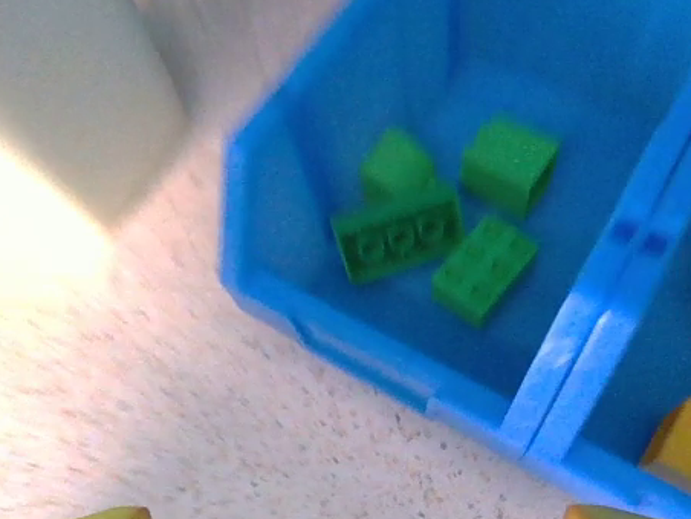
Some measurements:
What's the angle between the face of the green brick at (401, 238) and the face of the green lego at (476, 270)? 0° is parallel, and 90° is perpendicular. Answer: 52°.
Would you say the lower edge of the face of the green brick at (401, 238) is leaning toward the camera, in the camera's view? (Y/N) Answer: N
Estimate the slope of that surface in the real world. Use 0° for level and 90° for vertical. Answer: 56°.
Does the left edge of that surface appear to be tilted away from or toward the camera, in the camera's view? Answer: Toward the camera.
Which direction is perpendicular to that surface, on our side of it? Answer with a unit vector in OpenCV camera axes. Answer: (0.20, 0.36, -0.91)
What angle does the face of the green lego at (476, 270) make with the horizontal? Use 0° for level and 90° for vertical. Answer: 4°.
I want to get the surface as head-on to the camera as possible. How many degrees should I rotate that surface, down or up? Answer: Turn it 26° down.
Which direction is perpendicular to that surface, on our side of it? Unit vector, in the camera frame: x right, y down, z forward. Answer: (-0.14, -0.45, -0.88)
